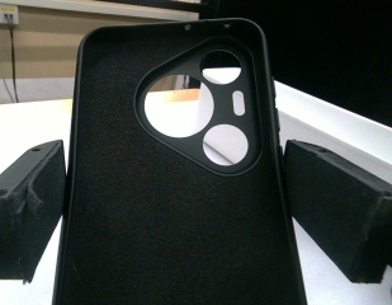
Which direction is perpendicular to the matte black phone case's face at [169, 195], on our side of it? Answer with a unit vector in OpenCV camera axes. [0.11, -0.27, -0.96]
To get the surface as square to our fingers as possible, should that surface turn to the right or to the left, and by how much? Turn it 5° right
